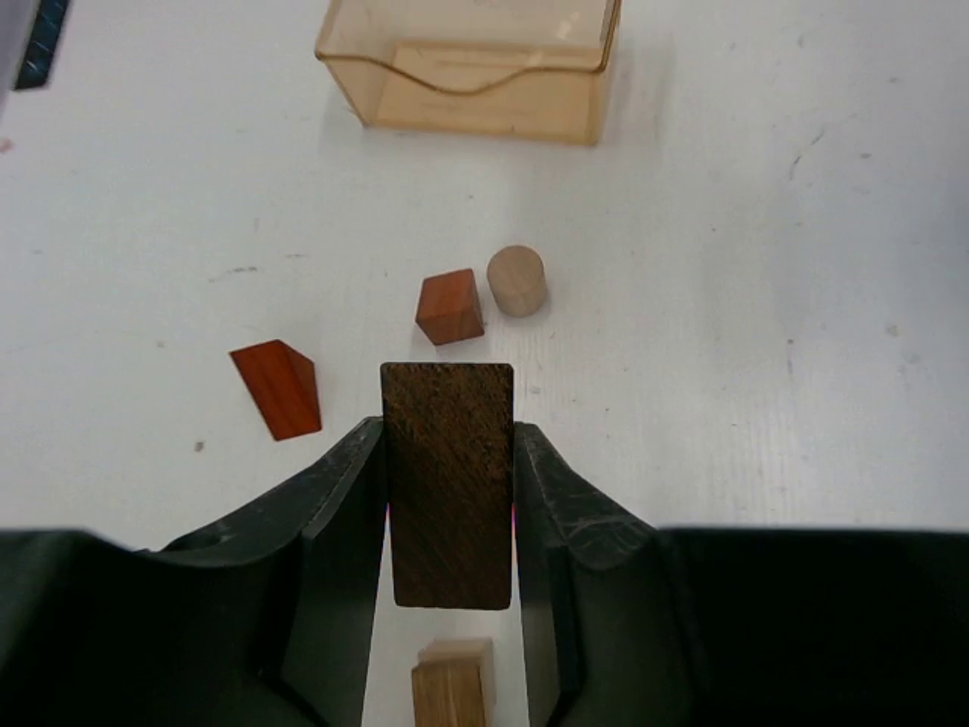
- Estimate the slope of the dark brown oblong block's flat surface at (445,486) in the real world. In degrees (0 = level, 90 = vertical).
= 32°
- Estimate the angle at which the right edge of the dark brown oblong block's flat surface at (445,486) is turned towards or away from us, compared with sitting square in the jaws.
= towards by 3°
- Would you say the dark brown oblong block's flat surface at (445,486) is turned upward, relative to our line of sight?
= nope
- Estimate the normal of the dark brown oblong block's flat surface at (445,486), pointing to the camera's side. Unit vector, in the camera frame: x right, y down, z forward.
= [-0.05, 0.25, -0.97]
